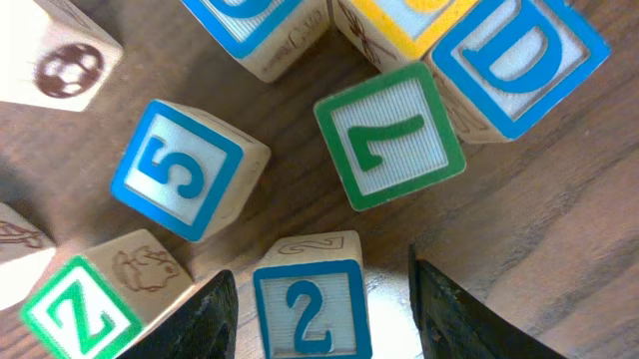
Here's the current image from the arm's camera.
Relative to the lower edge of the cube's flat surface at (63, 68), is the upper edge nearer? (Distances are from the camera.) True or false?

True

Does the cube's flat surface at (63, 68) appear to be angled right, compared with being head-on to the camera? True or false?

True

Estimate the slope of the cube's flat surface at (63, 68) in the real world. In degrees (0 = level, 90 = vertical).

89 degrees

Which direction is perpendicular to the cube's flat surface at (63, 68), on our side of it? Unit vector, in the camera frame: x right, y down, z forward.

[0.76, 0.65, -0.03]

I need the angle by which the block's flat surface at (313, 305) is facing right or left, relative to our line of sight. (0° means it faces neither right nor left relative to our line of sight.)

Left by 7 degrees

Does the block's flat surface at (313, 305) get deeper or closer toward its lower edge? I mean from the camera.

Deeper

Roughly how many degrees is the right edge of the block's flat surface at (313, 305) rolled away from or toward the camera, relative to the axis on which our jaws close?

Toward the camera by 6 degrees

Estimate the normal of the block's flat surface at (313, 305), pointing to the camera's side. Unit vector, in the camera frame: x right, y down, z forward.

[-0.10, 0.08, -0.99]

